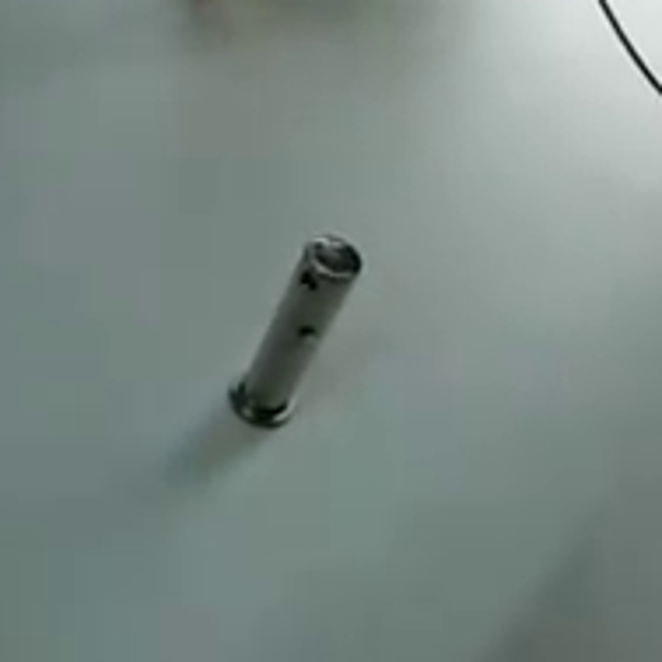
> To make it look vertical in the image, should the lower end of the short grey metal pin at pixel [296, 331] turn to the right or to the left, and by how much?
turn it right by 27 deg
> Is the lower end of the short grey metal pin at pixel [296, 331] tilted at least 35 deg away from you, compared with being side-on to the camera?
yes
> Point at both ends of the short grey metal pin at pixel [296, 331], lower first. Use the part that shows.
[250, 422] and [341, 240]
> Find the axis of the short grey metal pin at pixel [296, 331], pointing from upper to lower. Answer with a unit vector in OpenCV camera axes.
(-0.32, 0.61, 0.72)
